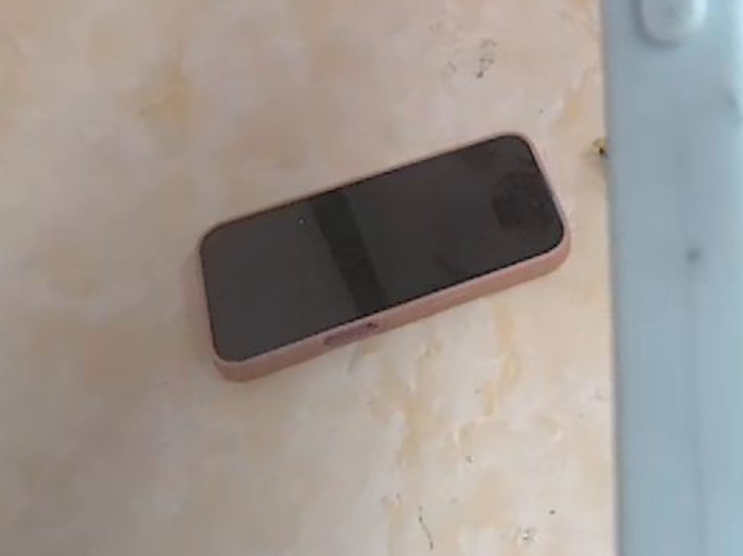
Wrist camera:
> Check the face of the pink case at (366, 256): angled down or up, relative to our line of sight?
Up.
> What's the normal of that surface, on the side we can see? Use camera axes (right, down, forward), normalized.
x=-0.21, y=-0.57, z=-0.79
